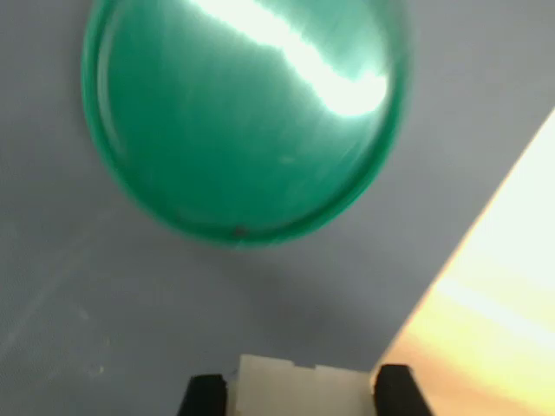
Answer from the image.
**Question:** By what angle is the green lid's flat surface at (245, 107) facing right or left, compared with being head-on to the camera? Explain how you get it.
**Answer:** Normal (right, down, forward): x=0.05, y=0.32, z=-0.94
Result: 0 deg

